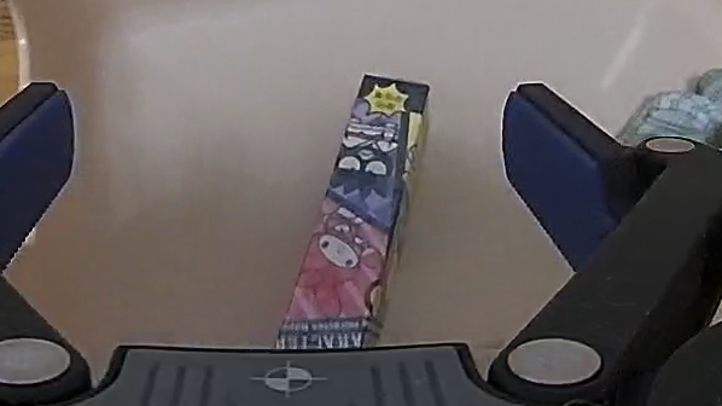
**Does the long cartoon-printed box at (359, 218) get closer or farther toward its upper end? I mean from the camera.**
Farther

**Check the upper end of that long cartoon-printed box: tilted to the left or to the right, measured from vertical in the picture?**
Right

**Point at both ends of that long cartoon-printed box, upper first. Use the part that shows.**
(394, 77) and (321, 358)

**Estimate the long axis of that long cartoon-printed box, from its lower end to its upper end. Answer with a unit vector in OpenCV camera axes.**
[0.21, -0.83, 0.51]

